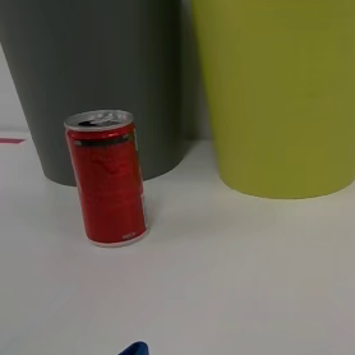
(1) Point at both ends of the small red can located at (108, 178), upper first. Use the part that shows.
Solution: (98, 110) and (118, 245)
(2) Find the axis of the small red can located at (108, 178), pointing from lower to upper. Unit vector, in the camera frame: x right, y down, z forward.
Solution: x=-0.07, y=-0.92, z=-0.38
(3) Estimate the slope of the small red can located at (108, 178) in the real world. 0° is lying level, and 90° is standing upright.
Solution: 89°
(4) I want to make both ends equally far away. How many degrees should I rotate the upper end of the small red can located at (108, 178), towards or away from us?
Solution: Turn it away from us by 22°
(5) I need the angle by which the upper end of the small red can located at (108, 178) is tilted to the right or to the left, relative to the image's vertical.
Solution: Left by 8°
